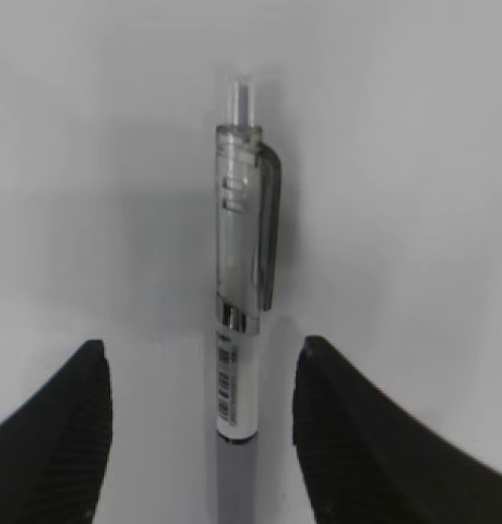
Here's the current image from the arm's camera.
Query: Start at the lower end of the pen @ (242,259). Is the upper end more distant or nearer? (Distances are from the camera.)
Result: nearer
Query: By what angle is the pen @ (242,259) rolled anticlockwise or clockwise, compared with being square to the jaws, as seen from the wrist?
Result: 1 degree clockwise
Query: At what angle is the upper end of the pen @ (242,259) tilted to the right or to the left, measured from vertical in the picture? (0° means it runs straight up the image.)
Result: 2 degrees right
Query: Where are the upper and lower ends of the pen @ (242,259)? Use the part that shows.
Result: (248,79) and (236,444)
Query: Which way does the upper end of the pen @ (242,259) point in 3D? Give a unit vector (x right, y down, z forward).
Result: [0.04, -0.97, -0.25]
